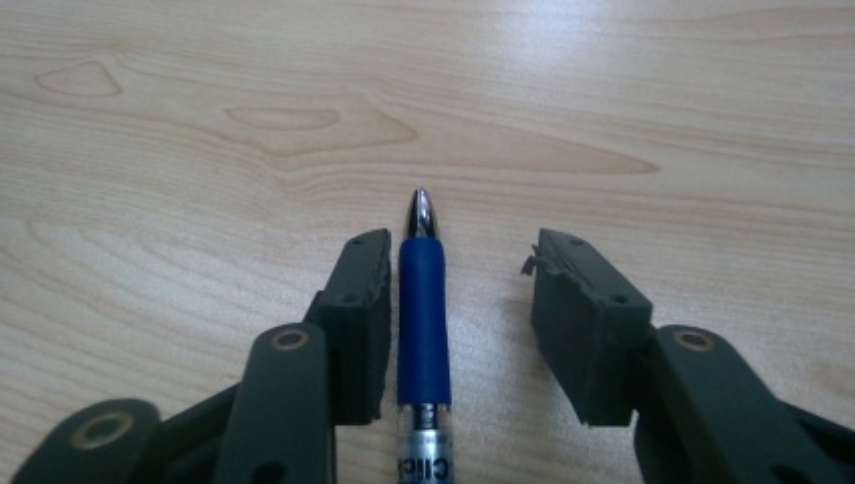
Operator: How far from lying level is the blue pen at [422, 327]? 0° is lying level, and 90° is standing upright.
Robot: 1°.
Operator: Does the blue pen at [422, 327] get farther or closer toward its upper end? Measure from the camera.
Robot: Farther.
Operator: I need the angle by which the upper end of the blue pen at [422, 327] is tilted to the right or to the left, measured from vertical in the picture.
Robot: Left by 1°.
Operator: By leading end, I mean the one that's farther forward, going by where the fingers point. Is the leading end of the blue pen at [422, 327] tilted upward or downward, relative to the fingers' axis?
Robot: Up.
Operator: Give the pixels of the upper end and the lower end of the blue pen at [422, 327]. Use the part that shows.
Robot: [420, 188] and [424, 483]
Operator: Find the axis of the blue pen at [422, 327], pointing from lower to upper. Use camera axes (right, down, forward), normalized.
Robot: [-0.02, -0.89, 0.45]
